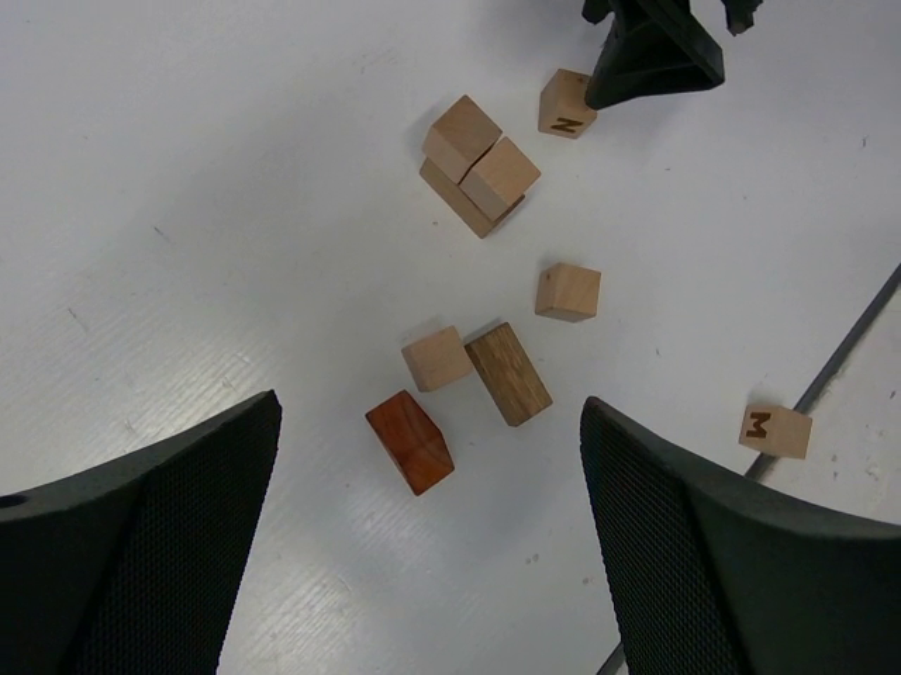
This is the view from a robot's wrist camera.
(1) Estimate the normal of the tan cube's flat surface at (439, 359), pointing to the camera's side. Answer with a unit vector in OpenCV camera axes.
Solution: (0.23, -0.10, -0.97)
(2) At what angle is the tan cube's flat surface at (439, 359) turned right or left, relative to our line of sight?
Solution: right by 12°
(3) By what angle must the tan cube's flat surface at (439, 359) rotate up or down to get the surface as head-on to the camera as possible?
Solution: turn it down by 4°
